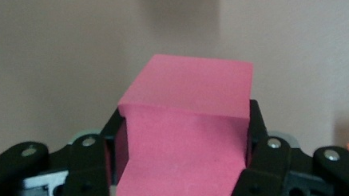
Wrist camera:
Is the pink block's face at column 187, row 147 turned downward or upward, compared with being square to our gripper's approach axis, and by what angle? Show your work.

Normal (right, down, forward): [-0.24, 0.43, -0.87]
Fingers: [0.11, -0.36, 0.93]
Result: downward by 5°

